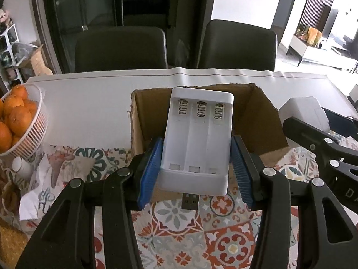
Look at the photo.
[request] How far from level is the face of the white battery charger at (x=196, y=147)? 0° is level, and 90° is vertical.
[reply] 23°
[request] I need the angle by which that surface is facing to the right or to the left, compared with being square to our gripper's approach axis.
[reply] Left by 1°
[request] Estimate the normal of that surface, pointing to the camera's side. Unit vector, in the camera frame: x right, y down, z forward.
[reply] [-0.09, -0.20, -0.97]
